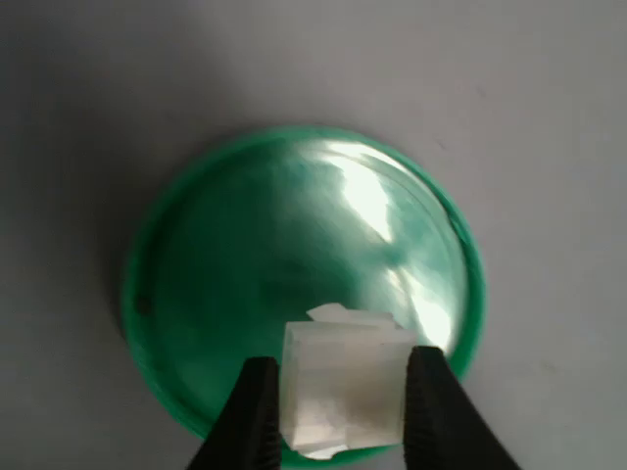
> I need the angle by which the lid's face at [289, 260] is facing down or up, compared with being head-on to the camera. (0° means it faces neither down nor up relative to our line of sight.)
19 degrees down
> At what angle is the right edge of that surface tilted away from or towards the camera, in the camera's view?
3 degrees away from the camera
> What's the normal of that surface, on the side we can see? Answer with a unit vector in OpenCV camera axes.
[0.09, 0.28, -0.95]
